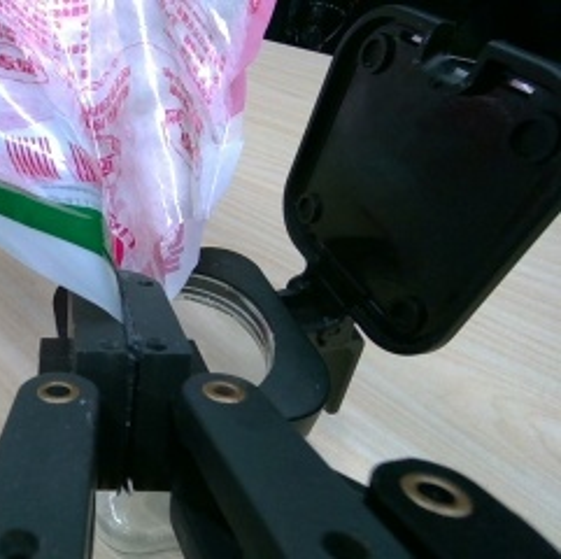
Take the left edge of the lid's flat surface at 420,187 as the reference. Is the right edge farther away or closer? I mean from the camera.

closer

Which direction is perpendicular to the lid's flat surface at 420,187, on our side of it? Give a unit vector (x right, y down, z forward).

x=-0.87, y=0.09, z=-0.49

